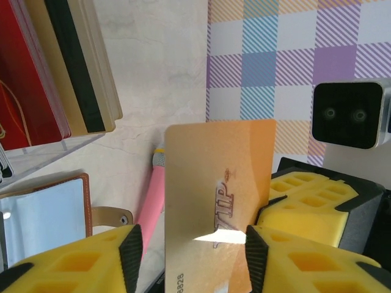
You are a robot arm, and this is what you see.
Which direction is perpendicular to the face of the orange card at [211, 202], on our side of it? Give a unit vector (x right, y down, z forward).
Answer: x=0.56, y=0.19, z=-0.81
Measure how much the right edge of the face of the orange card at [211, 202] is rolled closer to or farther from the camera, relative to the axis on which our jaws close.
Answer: farther by 33°
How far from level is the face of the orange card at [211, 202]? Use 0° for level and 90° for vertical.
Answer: 36°
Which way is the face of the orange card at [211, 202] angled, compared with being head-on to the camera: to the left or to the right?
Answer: right
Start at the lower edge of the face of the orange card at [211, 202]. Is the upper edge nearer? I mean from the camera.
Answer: yes
